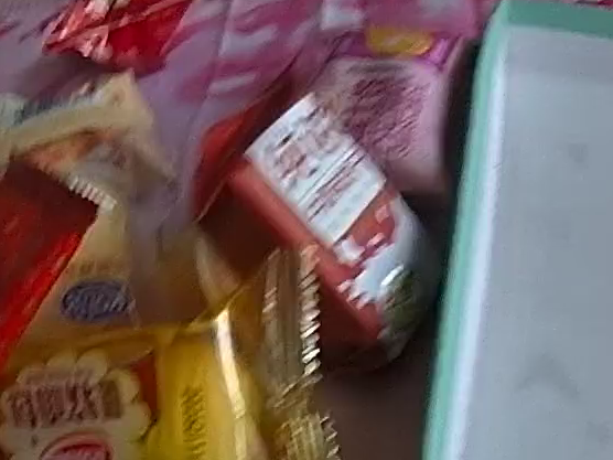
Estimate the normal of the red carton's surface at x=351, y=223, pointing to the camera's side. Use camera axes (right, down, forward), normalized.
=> x=0.57, y=-0.35, z=-0.74
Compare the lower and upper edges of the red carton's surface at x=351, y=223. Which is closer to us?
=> lower
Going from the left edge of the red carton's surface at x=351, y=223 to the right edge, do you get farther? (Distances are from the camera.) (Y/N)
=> Y
